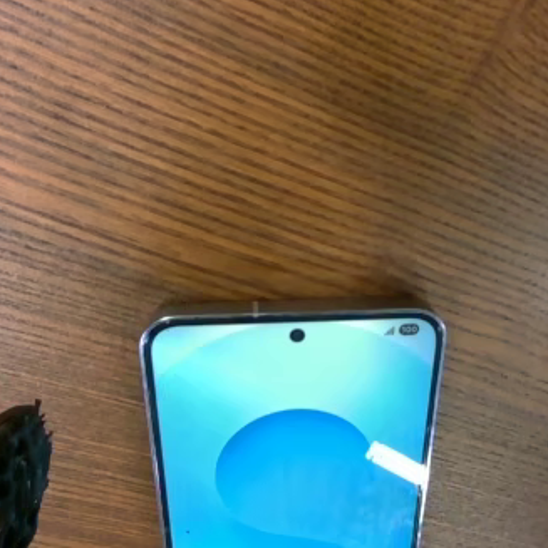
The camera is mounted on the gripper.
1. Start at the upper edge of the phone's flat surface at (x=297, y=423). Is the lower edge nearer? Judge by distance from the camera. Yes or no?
no
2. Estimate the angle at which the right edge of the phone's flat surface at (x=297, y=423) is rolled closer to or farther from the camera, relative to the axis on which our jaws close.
farther by 5 degrees
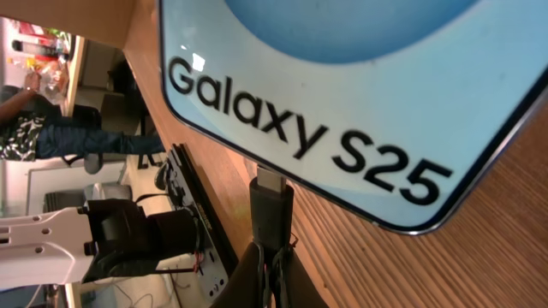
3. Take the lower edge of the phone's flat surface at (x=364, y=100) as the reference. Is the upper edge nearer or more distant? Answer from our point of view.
nearer
